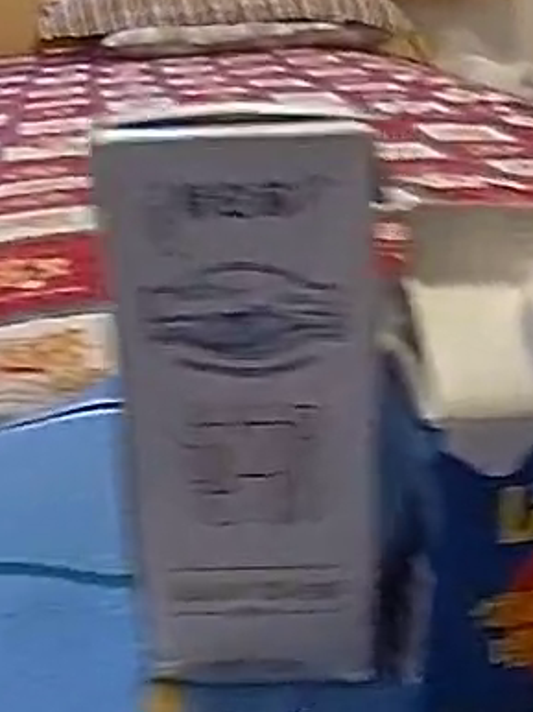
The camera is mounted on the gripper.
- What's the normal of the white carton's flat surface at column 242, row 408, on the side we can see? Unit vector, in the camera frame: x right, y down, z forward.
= (0.02, 0.31, -0.95)
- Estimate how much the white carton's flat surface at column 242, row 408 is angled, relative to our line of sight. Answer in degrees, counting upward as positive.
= -21
